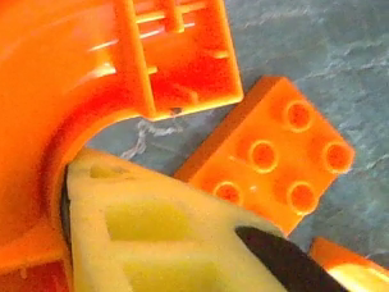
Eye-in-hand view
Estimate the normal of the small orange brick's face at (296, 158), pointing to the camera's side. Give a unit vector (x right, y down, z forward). (0.43, 0.06, -0.90)
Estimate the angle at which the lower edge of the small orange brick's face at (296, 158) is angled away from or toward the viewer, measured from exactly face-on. away by 4°
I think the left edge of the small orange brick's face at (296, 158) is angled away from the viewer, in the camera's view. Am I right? no
